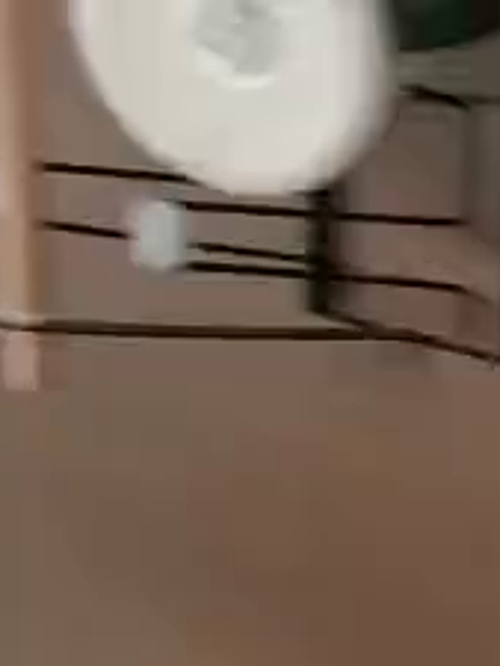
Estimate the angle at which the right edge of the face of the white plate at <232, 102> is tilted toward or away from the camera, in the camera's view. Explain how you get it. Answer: Normal (right, down, forward): (-0.33, 0.37, -0.87)
Result: toward by 20 degrees
